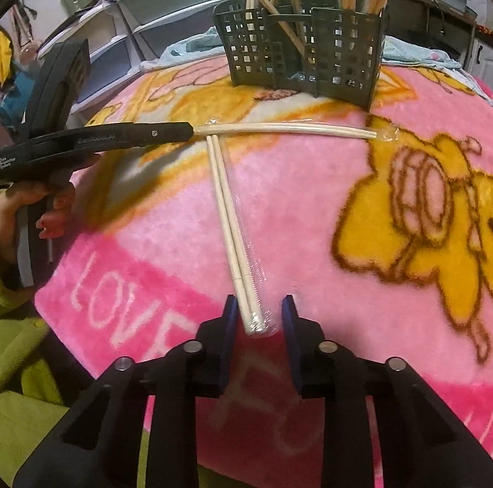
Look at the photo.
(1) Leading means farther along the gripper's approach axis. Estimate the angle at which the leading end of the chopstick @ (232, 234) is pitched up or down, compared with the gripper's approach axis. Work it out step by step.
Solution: Ends: upper (211, 134); lower (255, 333)
Axis, lower to upper (right, down, forward): [-0.22, -0.86, 0.47]
Fingers: [0.05, -0.25, 0.97]
Result: up by 48°
